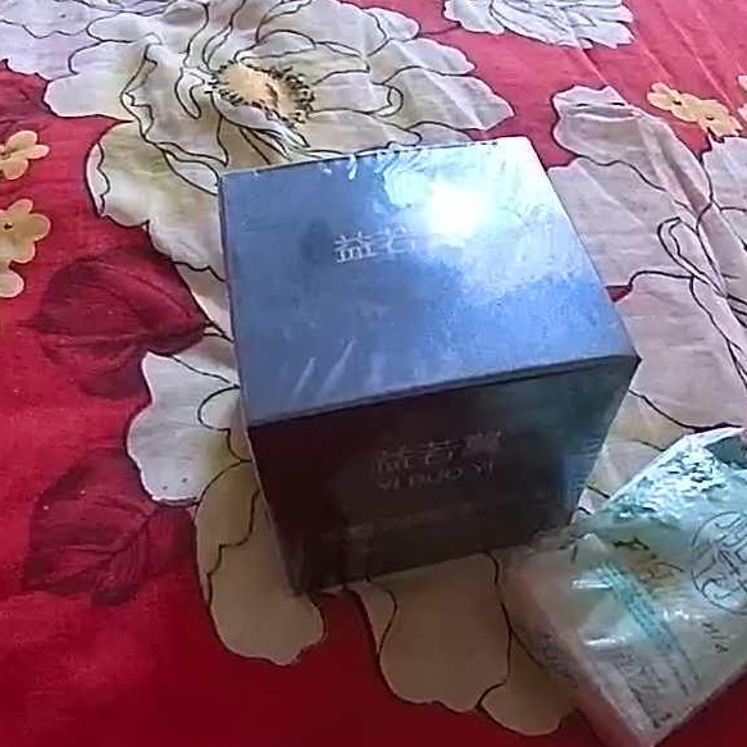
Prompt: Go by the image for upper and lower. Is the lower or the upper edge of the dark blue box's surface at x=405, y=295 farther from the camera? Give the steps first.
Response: Normal (right, down, forward): x=0.00, y=-0.62, z=-0.79
Result: the upper edge

